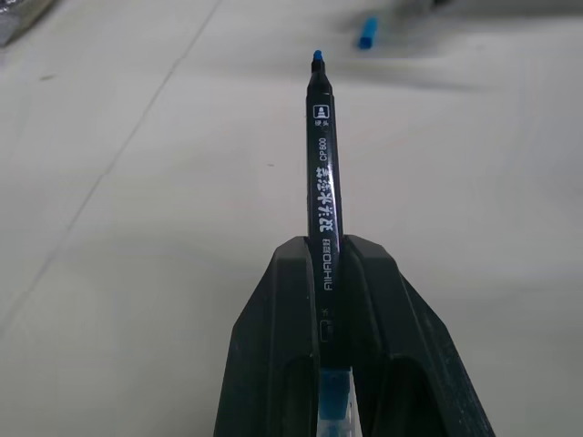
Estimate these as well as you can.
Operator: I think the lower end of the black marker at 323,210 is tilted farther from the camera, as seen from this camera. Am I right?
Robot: no
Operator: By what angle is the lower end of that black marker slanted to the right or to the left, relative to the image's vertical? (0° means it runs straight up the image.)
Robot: 2 degrees right
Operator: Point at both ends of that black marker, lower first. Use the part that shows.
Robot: 327,367 and 318,50
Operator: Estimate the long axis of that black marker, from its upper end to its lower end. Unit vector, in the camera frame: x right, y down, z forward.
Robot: (-0.01, 0.91, -0.42)
